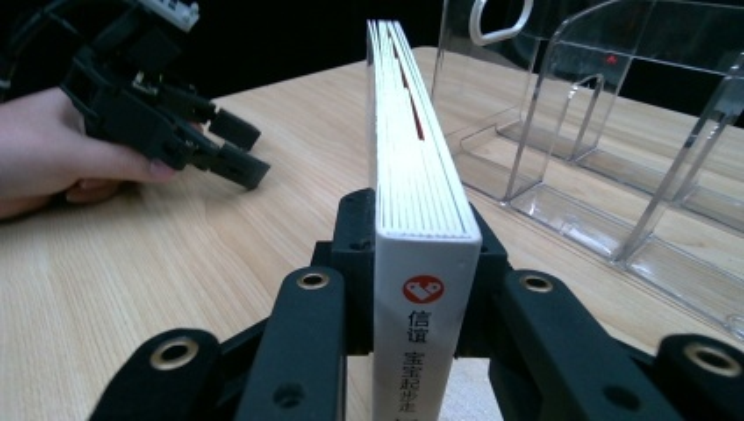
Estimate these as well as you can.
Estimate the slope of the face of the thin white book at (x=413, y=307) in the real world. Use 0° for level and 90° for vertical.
82 degrees
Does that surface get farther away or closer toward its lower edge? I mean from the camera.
farther away
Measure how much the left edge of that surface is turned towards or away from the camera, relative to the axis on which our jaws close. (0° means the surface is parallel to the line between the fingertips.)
0 degrees
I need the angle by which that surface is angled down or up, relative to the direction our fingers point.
12 degrees down
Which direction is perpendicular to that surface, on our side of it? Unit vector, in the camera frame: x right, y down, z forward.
[0.01, 0.49, -0.87]
